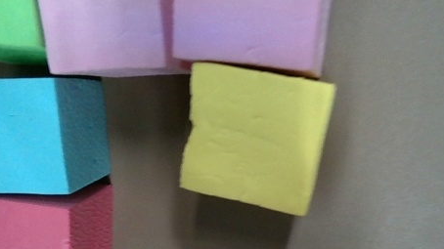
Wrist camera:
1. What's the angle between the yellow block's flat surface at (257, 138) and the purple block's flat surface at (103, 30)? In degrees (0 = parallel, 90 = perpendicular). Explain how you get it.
Normal (right, down, forward): x=-0.30, y=0.09, z=-0.95
Other normal: x=-0.27, y=0.08, z=-0.96
Result: 2 deg
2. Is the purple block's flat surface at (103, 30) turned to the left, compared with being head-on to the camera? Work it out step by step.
Normal (right, down, forward): x=-0.27, y=0.08, z=-0.96
Result: Yes
